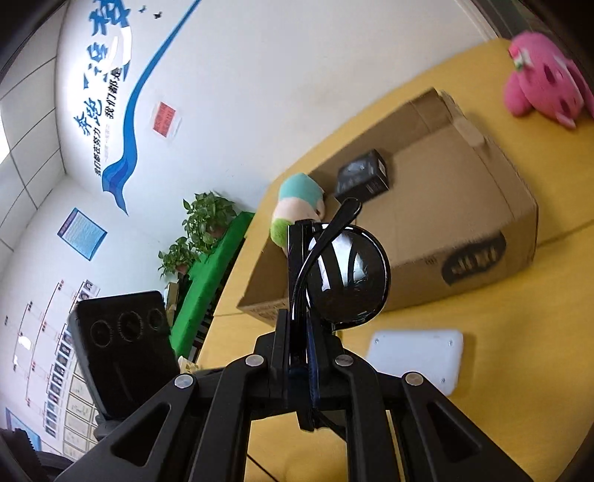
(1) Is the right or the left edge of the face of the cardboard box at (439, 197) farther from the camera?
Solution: The left edge
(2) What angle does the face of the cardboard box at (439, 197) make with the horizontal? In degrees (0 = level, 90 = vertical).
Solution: 0°
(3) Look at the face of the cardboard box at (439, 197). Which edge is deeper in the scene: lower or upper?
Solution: The upper edge
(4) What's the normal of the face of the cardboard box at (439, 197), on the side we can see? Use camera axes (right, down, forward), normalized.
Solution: x=-0.74, y=-0.52, z=-0.42
